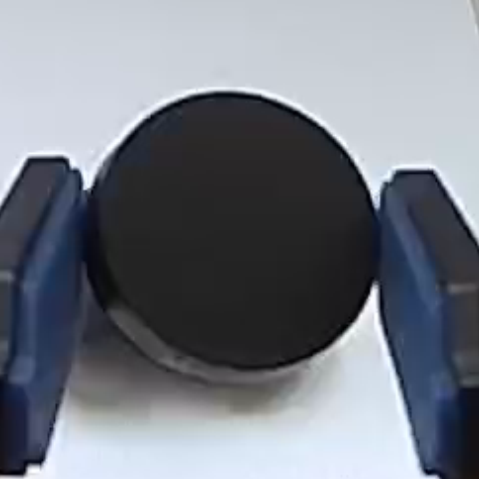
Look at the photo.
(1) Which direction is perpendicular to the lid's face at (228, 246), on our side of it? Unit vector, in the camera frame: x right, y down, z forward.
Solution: (0.00, -0.10, -0.99)
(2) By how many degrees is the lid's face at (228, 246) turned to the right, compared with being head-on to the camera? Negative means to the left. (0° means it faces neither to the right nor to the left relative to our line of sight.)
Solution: -1
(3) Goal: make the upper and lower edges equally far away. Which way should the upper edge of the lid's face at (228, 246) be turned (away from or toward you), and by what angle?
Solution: turn it toward me by 6°
